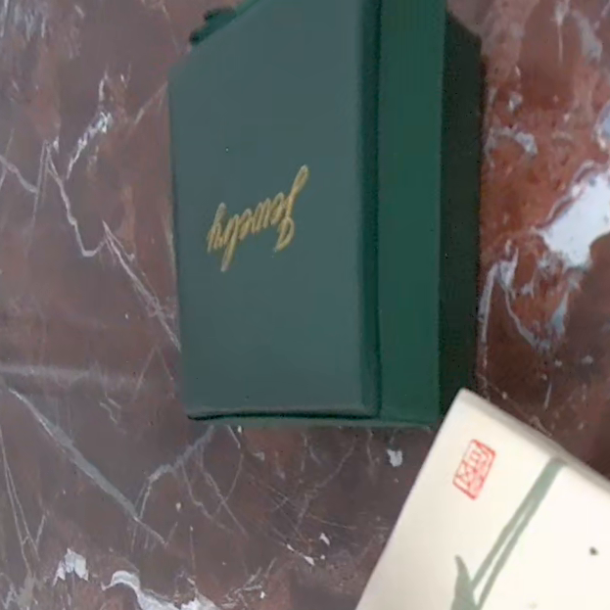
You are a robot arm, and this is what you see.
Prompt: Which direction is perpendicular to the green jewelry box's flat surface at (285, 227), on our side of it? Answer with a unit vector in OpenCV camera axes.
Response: (-0.84, -0.14, -0.52)

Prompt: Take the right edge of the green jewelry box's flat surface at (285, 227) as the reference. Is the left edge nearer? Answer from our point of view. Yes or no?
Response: no

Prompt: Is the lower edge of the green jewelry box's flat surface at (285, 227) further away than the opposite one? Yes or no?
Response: no

